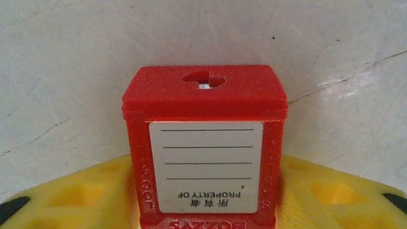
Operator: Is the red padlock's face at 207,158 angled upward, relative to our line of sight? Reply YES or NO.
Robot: NO
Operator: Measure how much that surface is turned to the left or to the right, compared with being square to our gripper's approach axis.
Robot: to the left by 2 degrees
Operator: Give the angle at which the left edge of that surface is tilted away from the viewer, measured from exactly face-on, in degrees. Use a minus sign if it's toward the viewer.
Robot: 1
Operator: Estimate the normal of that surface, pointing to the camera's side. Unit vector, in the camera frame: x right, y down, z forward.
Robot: (-0.02, 0.51, -0.86)
